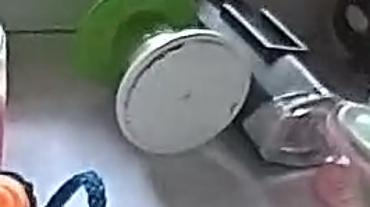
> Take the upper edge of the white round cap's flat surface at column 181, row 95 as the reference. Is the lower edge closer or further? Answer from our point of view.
Further.
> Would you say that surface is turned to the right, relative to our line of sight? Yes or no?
Yes.
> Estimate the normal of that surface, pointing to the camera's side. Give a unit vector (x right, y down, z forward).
x=0.42, y=0.54, z=-0.73
